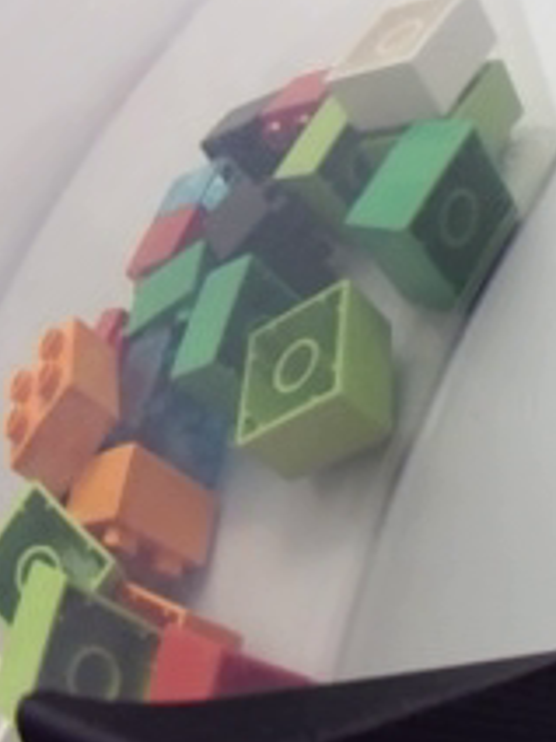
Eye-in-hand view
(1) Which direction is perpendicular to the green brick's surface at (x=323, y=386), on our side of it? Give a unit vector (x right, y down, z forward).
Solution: x=0.64, y=0.13, z=-0.76
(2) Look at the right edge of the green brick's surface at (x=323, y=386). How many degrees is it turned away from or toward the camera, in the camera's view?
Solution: away by 43°
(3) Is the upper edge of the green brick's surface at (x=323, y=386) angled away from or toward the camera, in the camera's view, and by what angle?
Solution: toward by 12°
